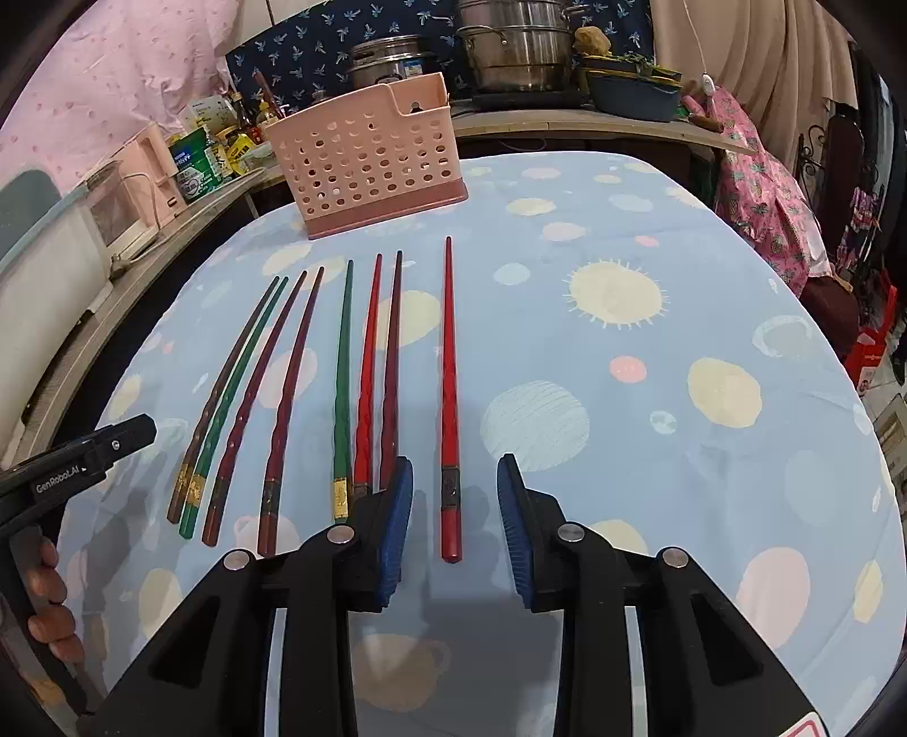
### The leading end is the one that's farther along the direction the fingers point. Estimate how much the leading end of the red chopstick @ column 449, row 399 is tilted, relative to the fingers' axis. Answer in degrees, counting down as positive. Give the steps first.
Ends: upper column 448, row 236; lower column 451, row 562
Axis, lower to upper (right, down, forward): [-0.01, -0.74, 0.67]
Fingers: [0.00, -0.22, 0.97]
Result: -35

